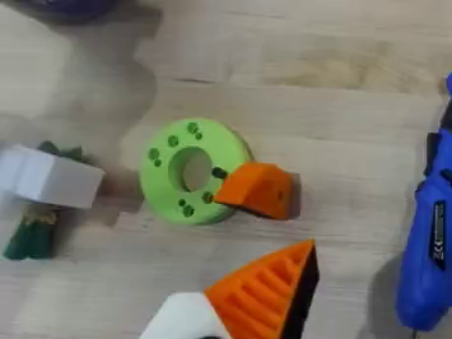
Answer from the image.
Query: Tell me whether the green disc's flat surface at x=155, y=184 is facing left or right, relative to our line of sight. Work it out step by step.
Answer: Normal (right, down, forward): (-0.41, -0.22, -0.88)
Result: Left.
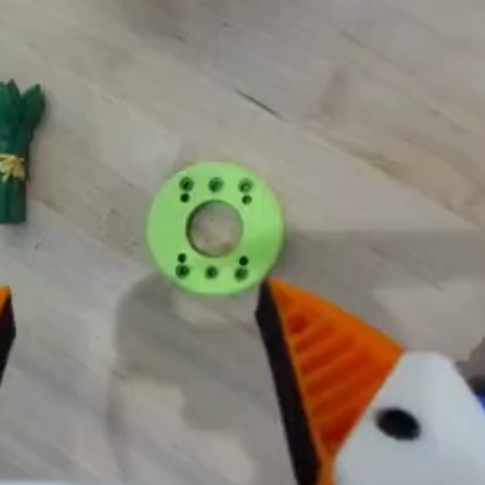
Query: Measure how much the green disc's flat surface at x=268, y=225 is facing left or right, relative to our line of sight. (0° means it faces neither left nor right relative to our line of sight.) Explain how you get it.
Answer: Normal (right, down, forward): (0.02, -0.02, -1.00)
Result: 3 deg right.
